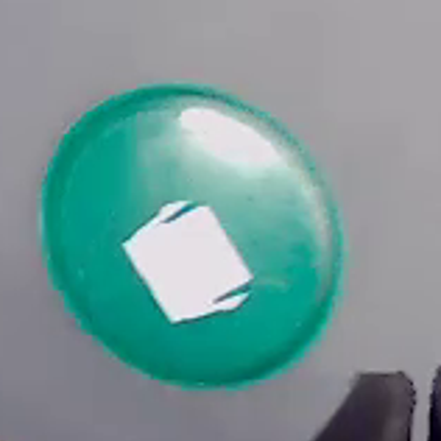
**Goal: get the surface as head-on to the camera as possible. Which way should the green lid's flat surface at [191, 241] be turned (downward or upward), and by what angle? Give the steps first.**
Normal (right, down, forward): (-0.16, 0.05, -0.99)
Result: turn it 5° upward

